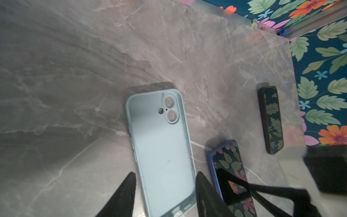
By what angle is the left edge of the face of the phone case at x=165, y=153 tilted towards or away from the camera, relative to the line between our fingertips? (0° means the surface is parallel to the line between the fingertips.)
Towards the camera by 28°
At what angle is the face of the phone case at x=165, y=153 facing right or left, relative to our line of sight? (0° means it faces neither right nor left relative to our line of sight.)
Right by 28°
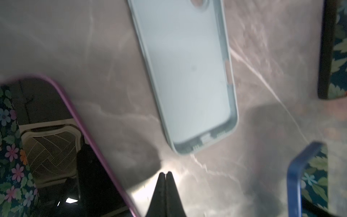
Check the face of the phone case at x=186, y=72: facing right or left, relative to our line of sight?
Right
